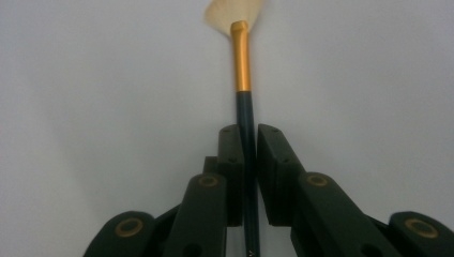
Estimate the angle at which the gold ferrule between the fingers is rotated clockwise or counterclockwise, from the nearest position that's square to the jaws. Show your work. Ends: upper [238, 21]; lower [243, 90]
Axis, lower to upper (right, down, forward): (-0.06, -0.99, 0.09)
Fingers: (-0.01, -0.31, 0.95)
Result: Counterclockwise by 4°
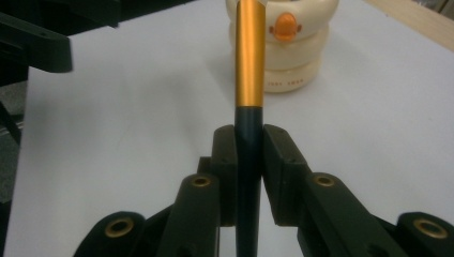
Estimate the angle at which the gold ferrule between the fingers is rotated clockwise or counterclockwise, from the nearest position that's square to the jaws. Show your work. Ends: upper [252, 0]; lower [249, 106]
Axis, lower to upper (right, down, forward): (0.03, -1.00, -0.04)
Fingers: (-0.01, -0.31, 0.95)
Result: Clockwise by 1°
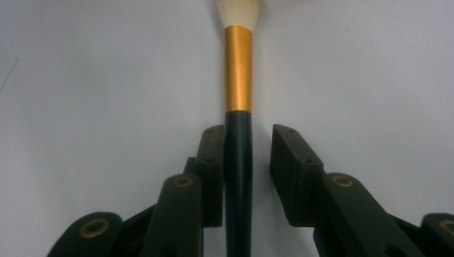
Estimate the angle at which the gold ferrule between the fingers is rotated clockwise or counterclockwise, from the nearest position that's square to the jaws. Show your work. Ends: upper [238, 26]; lower [238, 111]
Axis, lower to upper (right, down, forward): (0.01, -0.98, 0.21)
Fingers: (-0.01, -0.31, 0.95)
Result: Clockwise by 1°
